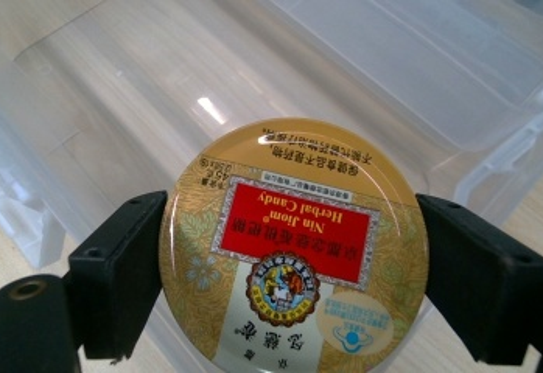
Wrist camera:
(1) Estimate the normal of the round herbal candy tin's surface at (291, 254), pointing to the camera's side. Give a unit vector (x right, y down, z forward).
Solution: (0.05, -0.21, -0.98)
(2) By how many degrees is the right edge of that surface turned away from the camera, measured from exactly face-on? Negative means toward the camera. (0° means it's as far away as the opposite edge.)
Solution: 6
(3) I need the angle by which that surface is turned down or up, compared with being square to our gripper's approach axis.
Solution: 30° up.
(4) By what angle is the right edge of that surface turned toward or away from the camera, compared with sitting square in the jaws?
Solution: 0°.
